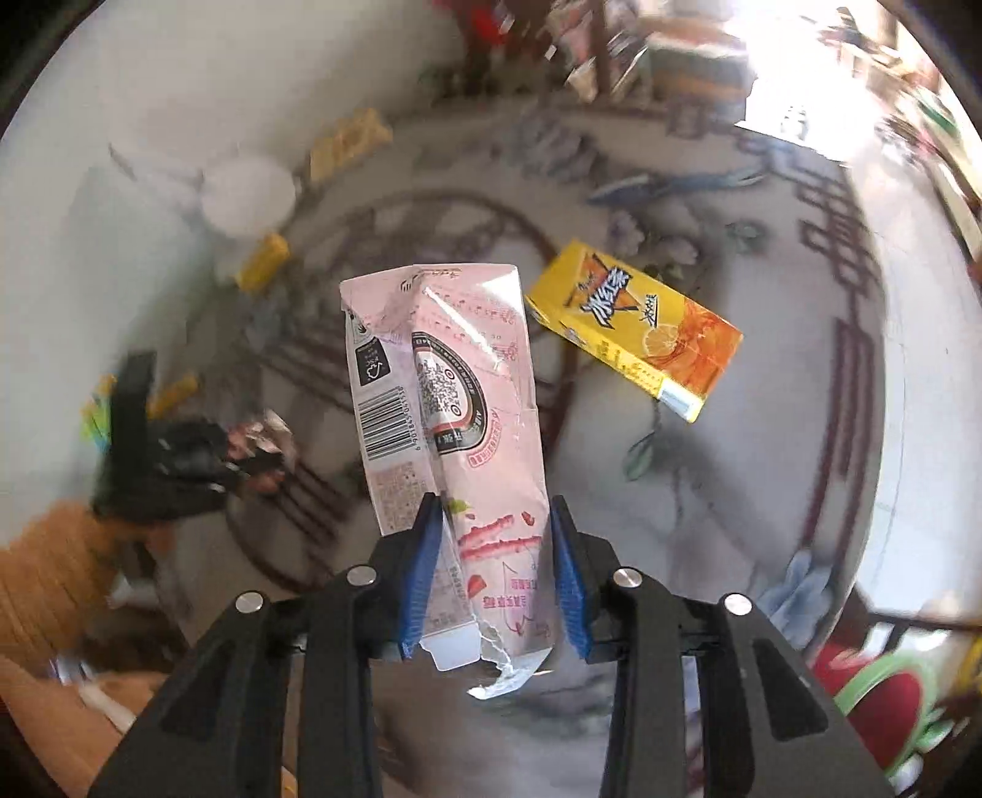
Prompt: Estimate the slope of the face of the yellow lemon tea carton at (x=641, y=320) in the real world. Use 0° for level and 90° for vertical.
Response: 3 deg.

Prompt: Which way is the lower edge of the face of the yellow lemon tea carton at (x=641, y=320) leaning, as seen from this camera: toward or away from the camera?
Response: Toward.

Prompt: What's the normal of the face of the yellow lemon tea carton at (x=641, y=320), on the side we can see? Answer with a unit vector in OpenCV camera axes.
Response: (-0.33, -0.31, -0.89)

